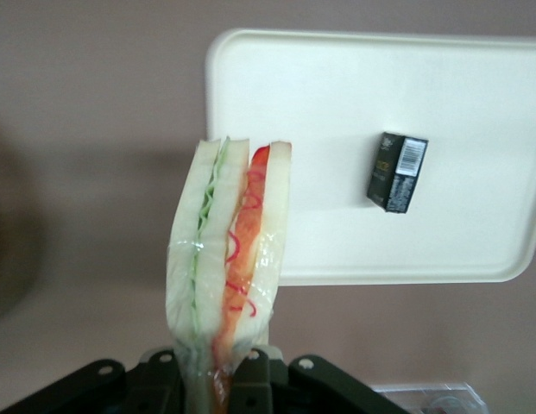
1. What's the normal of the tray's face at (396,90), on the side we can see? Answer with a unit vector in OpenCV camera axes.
x=0.07, y=0.29, z=-0.95
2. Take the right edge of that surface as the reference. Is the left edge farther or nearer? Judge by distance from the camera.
nearer
